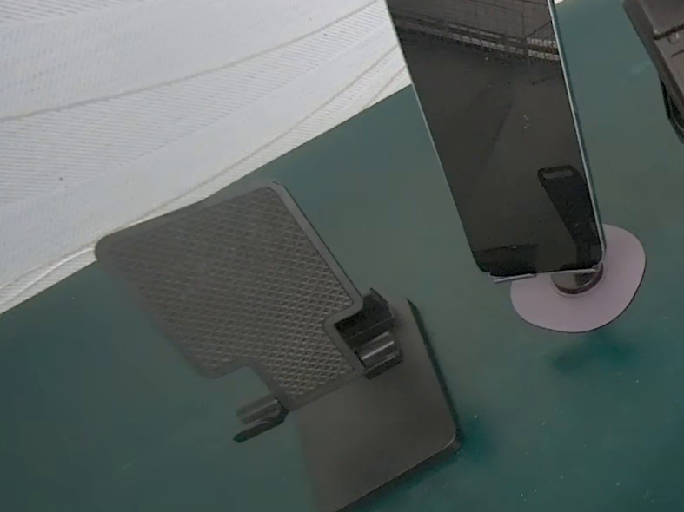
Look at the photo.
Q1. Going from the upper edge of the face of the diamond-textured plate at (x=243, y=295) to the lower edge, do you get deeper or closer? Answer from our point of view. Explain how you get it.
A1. Normal (right, down, forward): (-0.12, 0.20, -0.97)
Result: Deeper

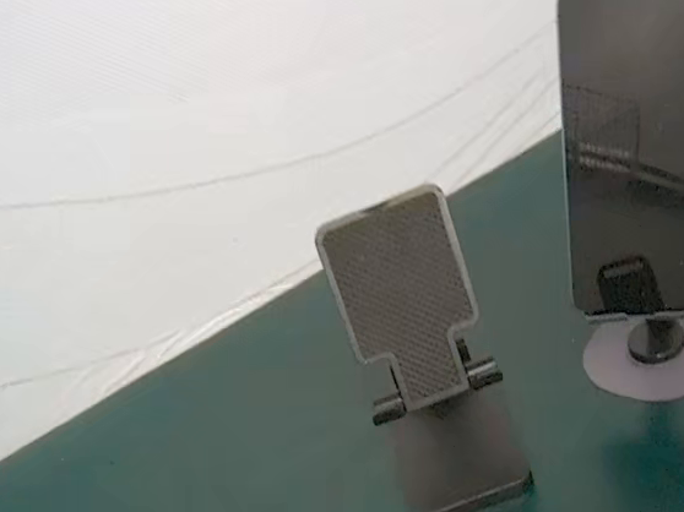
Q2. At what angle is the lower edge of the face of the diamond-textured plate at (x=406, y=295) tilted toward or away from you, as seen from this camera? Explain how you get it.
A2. Normal (right, down, forward): (-0.10, -0.05, -0.99)
Result: Toward me by 1 degree

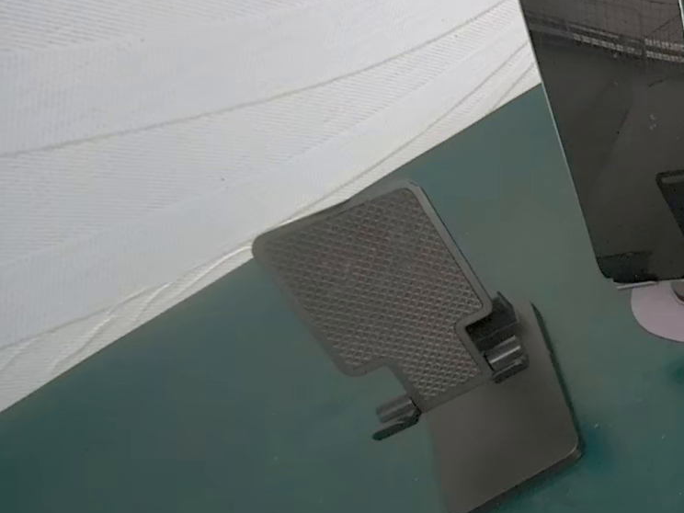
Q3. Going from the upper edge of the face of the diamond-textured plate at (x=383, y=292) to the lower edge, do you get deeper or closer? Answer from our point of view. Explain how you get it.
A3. Normal (right, down, forward): (-0.25, 0.20, -0.95)
Result: Deeper

